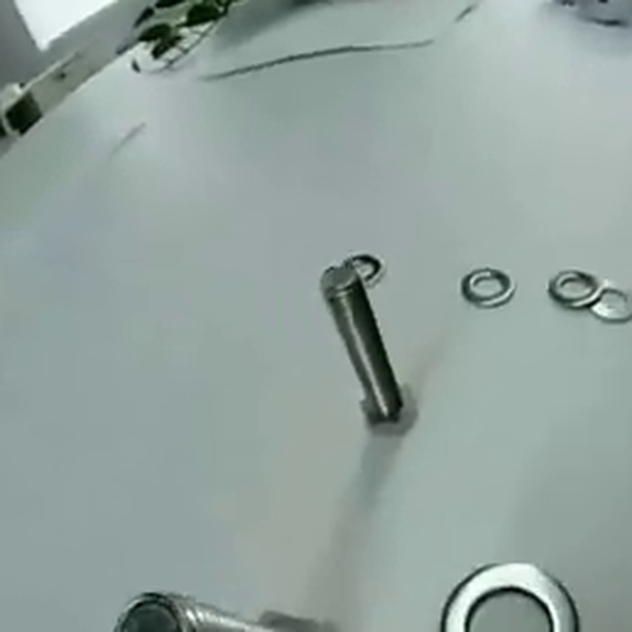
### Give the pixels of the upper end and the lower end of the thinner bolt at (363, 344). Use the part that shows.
(335, 264) and (392, 425)

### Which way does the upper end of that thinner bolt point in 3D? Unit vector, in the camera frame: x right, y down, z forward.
[-0.30, -0.67, -0.68]

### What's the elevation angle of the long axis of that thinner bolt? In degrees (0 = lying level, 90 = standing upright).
89 degrees

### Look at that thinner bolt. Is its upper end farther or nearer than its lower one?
nearer

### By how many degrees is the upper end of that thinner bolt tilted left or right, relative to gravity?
right by 1 degree

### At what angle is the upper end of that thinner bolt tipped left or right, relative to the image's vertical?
left by 19 degrees

